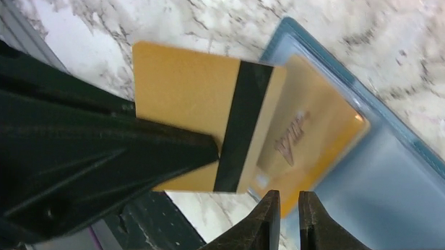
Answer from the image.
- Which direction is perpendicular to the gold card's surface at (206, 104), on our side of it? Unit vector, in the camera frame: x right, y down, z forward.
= [0.01, 0.67, -0.74]
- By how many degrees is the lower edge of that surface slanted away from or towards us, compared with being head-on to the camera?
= 38 degrees away from us.
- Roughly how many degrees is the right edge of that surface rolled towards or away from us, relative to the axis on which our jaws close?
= 10 degrees away from us.
